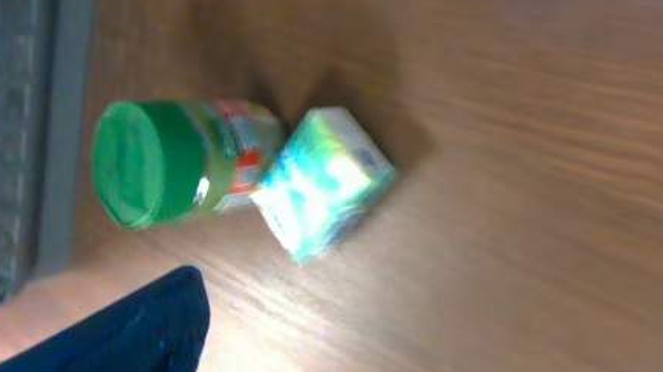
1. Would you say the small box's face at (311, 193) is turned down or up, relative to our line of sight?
down
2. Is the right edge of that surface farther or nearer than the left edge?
nearer
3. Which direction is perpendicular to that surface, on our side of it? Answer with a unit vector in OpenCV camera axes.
[-0.66, 0.15, -0.74]
